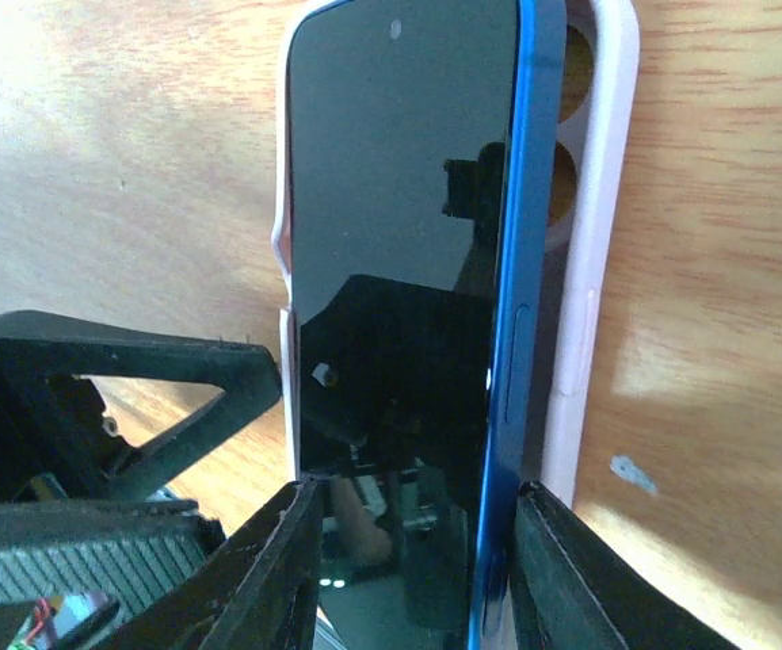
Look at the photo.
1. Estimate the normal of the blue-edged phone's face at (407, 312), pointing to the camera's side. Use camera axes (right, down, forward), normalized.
x=-0.74, y=0.15, z=-0.66
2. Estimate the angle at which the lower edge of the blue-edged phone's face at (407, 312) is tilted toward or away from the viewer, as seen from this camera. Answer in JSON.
{"direction": "away", "degrees": 11}
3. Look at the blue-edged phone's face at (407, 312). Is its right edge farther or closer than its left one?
closer
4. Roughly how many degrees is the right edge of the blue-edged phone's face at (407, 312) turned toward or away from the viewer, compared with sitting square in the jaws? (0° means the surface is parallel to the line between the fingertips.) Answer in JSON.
{"direction": "toward", "degrees": 45}
